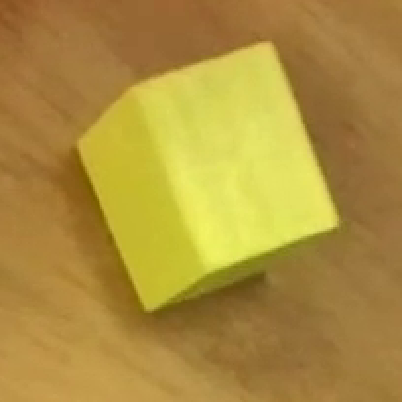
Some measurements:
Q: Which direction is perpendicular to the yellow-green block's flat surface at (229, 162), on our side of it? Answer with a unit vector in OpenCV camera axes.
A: x=0.28, y=-0.28, z=-0.92
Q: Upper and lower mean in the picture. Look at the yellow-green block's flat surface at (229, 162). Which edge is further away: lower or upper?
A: upper
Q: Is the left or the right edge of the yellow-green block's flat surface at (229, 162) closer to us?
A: left
